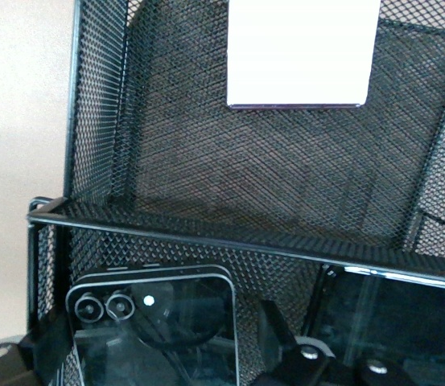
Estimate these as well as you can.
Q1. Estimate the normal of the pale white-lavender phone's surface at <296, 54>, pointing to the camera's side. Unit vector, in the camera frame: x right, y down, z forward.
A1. (0.05, 0.23, -0.97)

